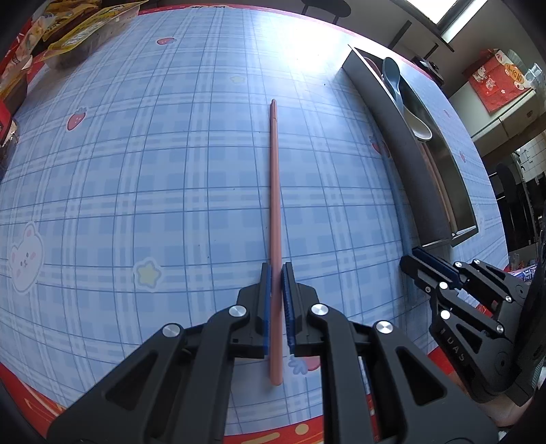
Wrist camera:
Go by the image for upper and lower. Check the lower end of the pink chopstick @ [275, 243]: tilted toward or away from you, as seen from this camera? Toward
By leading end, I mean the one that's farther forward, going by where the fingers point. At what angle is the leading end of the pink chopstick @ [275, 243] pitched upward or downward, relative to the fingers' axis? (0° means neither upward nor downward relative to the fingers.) 57 deg up
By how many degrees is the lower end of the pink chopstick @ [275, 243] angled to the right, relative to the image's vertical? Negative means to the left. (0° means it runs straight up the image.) 1
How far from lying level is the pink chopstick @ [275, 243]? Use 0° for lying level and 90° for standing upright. 1 deg
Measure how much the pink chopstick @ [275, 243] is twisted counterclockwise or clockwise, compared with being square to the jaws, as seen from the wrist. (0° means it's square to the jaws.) 1 deg CCW
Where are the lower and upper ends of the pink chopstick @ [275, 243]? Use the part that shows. [277, 385] and [273, 99]
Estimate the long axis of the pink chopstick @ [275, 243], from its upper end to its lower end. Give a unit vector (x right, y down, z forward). [0.01, 0.95, -0.30]
